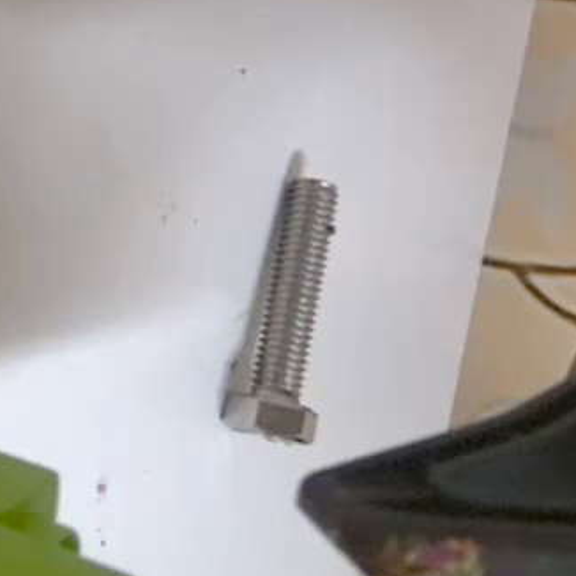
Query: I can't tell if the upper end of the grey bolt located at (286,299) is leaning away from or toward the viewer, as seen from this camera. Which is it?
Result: Away
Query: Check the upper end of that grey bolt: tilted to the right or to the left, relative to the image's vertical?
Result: Right
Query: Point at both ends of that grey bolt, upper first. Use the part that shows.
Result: (316,162) and (256,434)
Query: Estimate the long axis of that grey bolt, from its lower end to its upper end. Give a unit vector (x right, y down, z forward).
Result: [0.22, -0.96, 0.16]
